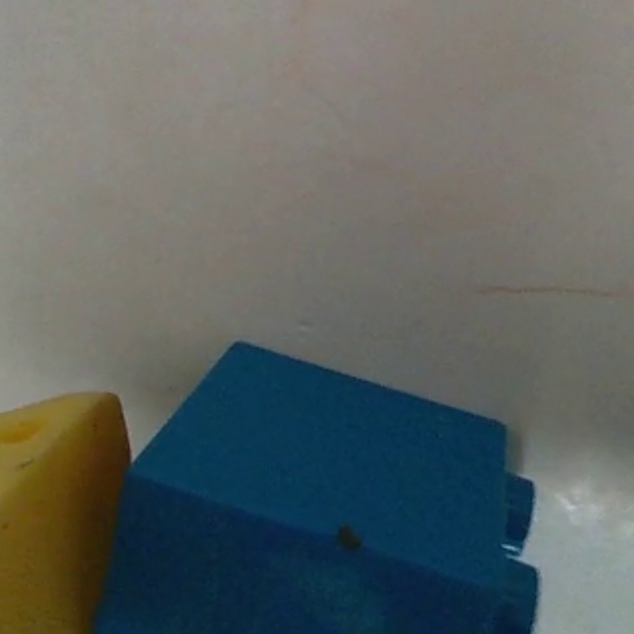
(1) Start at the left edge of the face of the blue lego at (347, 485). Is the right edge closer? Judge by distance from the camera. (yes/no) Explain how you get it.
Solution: Normal (right, down, forward): [0.20, -0.87, -0.46]
Result: no
